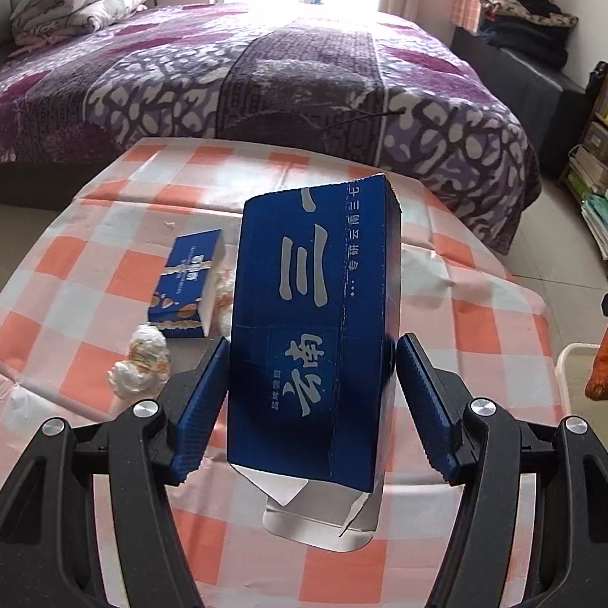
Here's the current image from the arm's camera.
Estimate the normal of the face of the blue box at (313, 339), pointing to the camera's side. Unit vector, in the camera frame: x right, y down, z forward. x=-0.33, y=-0.12, z=-0.94
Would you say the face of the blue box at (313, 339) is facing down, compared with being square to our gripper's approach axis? No
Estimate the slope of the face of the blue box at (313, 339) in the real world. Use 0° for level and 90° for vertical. 35 degrees
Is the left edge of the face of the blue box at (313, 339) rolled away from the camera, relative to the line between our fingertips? Yes
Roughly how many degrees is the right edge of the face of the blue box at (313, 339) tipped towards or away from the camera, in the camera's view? 18 degrees towards
